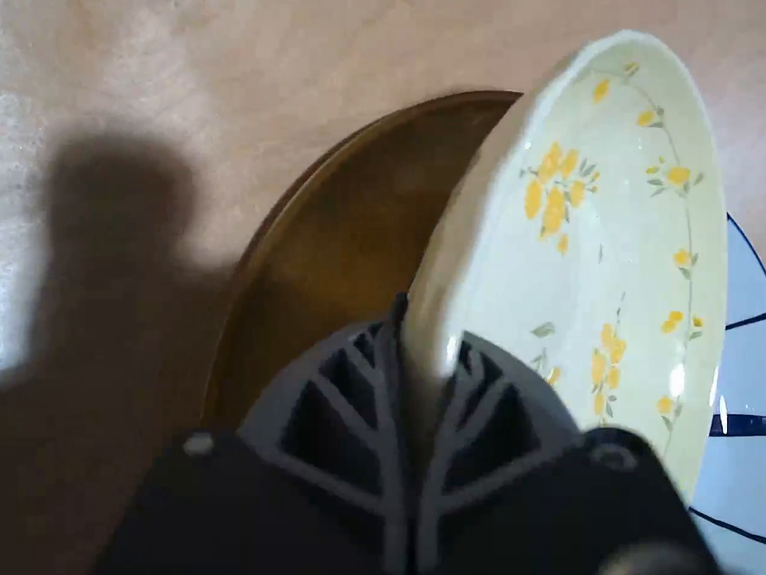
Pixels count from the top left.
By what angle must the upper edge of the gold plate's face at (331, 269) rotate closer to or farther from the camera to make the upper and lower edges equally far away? turn it farther from the camera by 7 degrees
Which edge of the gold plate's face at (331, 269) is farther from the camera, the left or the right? the right edge
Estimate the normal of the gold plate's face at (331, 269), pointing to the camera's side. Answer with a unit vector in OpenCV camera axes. x=0.60, y=0.12, z=-0.79
